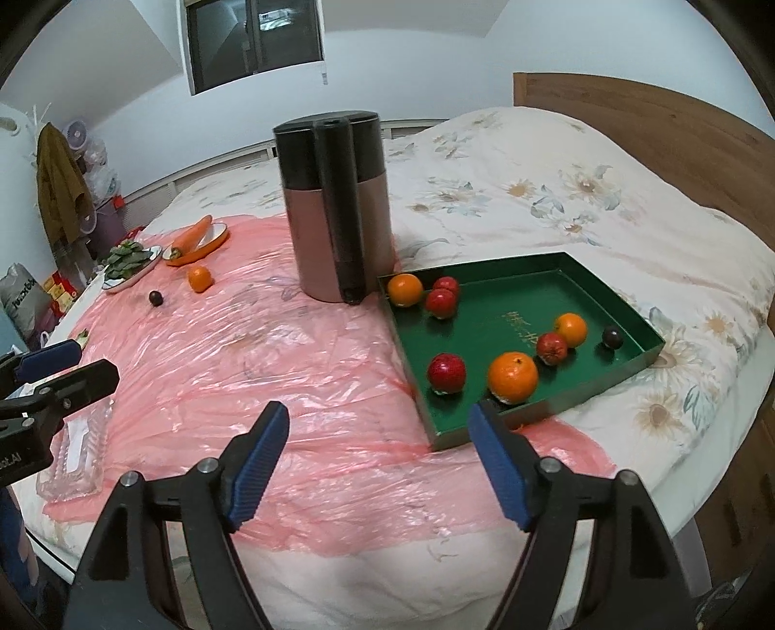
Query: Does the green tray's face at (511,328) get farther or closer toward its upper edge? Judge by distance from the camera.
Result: Farther.
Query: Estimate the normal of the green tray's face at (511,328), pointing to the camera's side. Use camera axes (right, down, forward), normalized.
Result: (-0.05, -0.79, -0.62)
